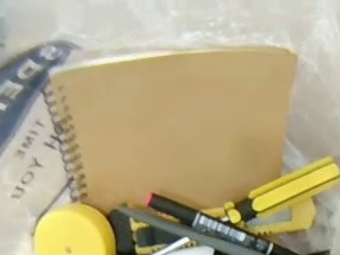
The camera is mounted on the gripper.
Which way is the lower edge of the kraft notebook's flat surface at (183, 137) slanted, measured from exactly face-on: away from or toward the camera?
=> Away.
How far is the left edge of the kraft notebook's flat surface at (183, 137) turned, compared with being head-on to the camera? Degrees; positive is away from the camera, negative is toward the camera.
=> 6
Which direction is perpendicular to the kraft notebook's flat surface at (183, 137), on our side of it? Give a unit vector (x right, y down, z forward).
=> [-0.12, 0.46, -0.88]
